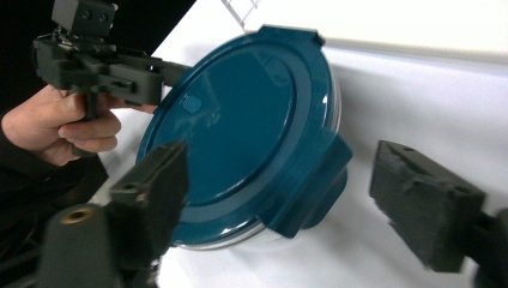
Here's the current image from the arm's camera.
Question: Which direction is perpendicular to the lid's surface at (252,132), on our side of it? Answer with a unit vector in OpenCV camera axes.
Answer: (-0.54, -0.45, -0.71)

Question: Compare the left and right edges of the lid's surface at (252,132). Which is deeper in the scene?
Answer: Left.

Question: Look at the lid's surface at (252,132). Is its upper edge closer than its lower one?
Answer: No.

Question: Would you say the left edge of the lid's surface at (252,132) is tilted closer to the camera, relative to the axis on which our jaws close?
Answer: No.

